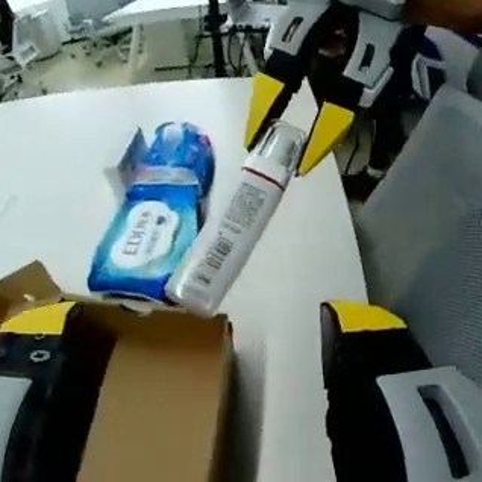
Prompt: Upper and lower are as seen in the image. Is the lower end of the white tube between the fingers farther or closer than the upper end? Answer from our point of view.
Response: closer

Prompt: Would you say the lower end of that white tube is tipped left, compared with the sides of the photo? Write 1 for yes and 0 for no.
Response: 1

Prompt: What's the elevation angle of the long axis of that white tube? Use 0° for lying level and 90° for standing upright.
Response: 19 degrees

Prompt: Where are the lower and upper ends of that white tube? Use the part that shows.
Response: x=184, y=309 and x=295, y=125

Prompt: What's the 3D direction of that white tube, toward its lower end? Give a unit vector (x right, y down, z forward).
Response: [-0.49, 0.84, -0.24]

